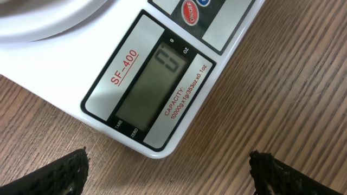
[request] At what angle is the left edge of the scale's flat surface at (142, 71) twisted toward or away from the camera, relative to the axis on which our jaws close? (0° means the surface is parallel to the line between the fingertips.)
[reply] toward by 11 degrees
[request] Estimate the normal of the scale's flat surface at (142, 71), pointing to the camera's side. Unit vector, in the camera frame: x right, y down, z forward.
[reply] [0.19, 0.07, -0.98]
